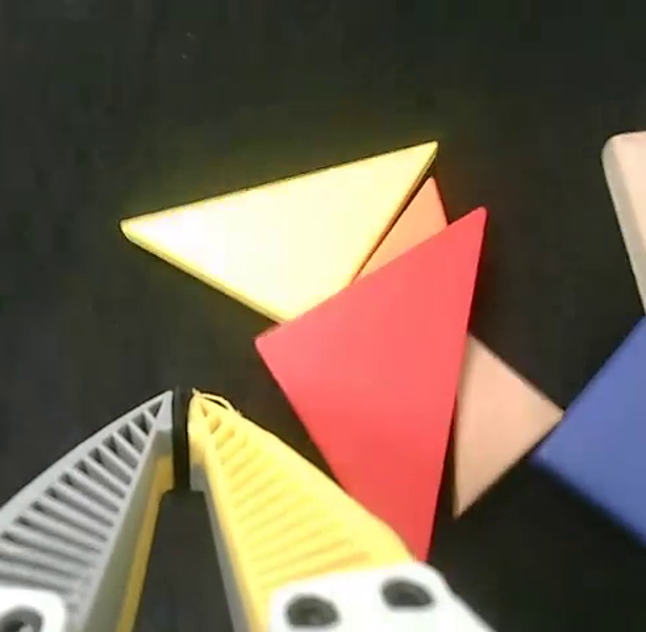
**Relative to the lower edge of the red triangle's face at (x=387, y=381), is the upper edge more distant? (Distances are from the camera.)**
Yes

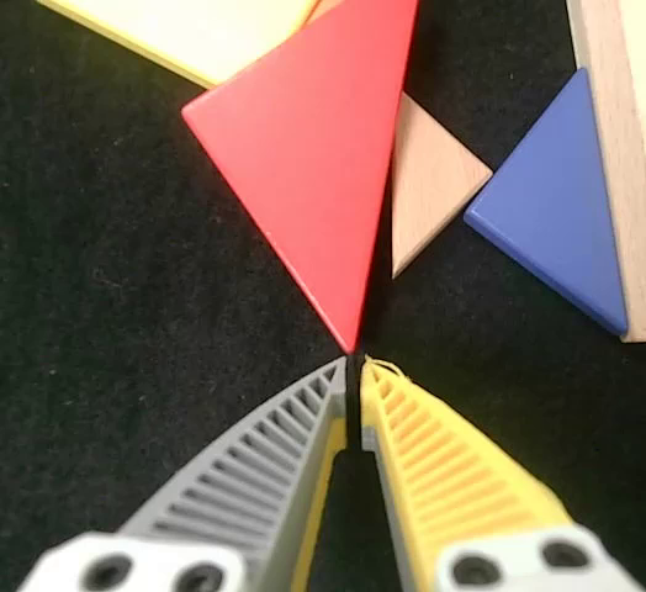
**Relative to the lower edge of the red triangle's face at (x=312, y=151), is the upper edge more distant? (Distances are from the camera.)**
Yes

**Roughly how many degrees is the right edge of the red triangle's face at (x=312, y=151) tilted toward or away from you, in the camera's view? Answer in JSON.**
{"direction": "toward", "degrees": 6}

